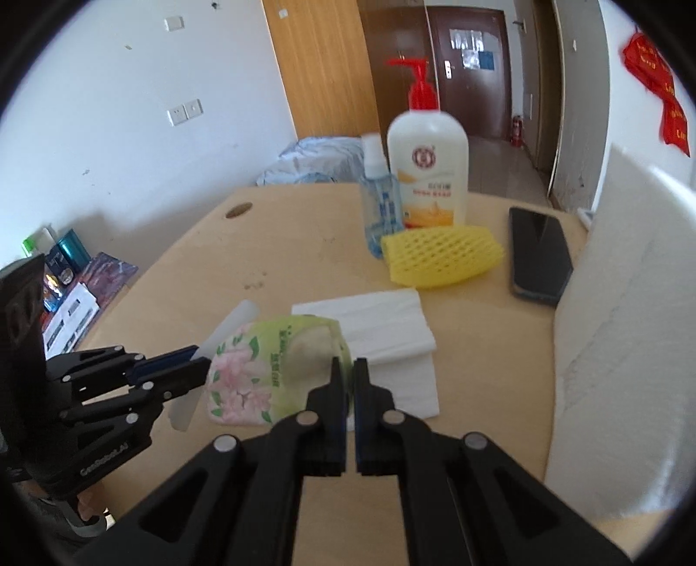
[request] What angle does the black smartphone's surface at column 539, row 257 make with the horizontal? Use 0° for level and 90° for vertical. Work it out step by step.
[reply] Normal (right, down, forward): x=-0.18, y=-0.70, z=-0.69
Up: x=-0.18, y=-0.71, z=-0.69
Result: 0°
